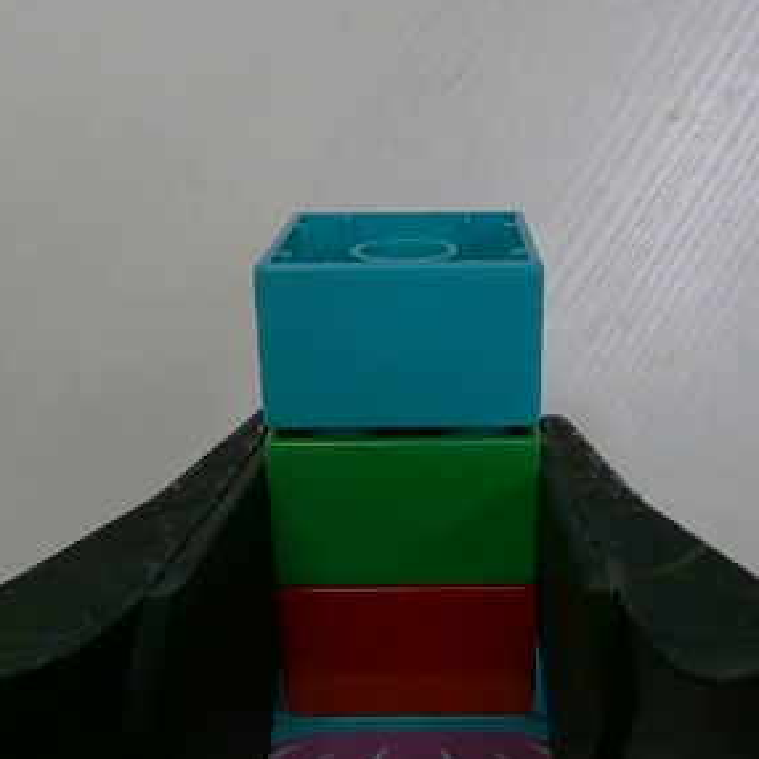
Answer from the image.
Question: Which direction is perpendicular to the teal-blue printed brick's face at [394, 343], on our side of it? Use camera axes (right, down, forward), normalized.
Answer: [-0.06, 0.30, -0.95]

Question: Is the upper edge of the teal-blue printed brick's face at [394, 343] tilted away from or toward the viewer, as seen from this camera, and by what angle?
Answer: 15 degrees toward

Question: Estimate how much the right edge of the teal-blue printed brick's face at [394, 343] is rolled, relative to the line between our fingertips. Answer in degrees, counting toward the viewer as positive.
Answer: 0

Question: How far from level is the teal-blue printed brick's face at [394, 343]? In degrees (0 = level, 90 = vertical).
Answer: 24 degrees

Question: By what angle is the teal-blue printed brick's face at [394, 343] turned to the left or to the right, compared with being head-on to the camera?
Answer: 3 degrees left

